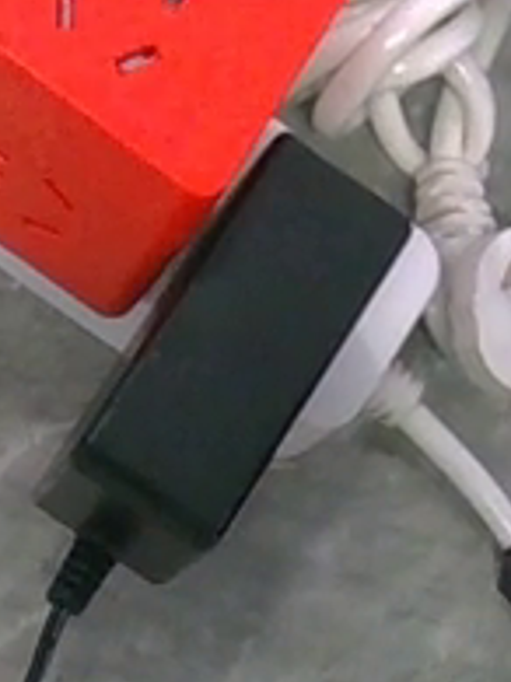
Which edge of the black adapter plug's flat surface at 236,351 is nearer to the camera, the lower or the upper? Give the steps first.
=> Normal (right, down, forward): x=0.26, y=-0.30, z=-0.92
Result: lower
